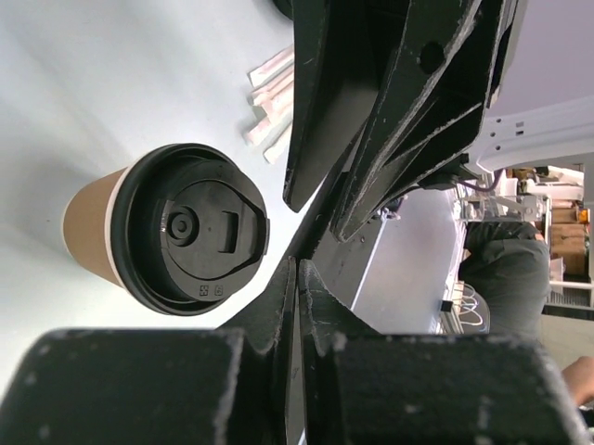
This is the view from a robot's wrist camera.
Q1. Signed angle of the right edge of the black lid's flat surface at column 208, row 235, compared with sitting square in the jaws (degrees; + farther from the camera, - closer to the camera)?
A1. 54

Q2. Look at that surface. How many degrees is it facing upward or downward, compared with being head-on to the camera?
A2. Downward by 1°

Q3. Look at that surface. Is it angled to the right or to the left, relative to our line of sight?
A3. To the right

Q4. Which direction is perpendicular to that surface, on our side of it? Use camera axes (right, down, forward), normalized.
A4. x=0.80, y=-0.01, z=-0.60

